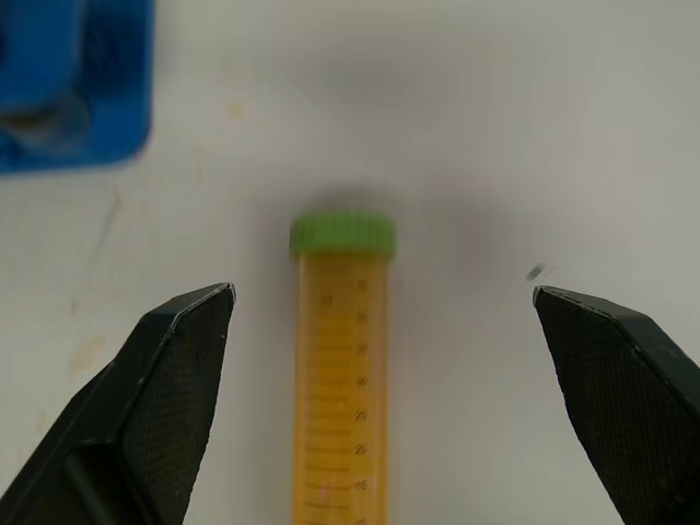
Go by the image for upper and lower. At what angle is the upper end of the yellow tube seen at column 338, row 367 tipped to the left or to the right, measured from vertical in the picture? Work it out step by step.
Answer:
Ends: upper column 339, row 231; lower column 338, row 524
Result: 0°
